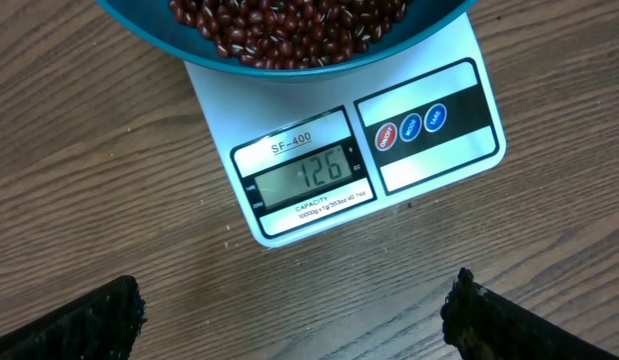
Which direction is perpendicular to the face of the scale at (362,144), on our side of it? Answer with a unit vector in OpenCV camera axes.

(0.02, 0.13, -0.99)

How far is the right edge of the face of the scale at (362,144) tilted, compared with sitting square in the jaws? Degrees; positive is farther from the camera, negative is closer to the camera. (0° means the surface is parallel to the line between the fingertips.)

0

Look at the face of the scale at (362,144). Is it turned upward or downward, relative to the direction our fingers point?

Up

